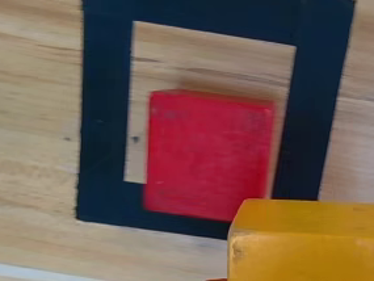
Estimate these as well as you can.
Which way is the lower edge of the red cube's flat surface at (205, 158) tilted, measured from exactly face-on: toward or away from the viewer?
Away from the viewer

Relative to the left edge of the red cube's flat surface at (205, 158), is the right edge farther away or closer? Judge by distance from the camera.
Closer

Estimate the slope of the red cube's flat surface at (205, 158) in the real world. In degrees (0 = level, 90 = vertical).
7°

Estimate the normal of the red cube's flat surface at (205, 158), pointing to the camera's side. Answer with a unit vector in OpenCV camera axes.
(-0.18, 0.22, -0.96)

